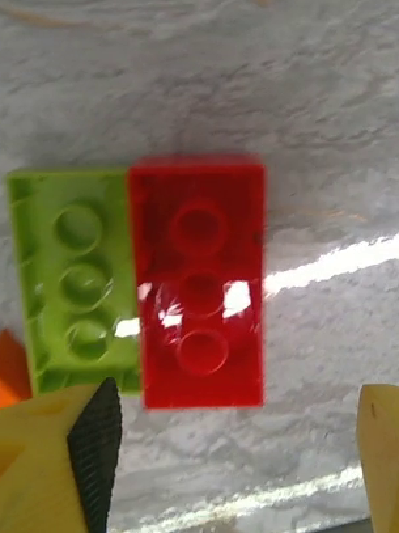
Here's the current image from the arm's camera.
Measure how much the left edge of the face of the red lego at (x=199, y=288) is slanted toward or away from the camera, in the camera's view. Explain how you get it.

Normal (right, down, forward): [-0.06, 0.34, -0.94]
Result: 4° away

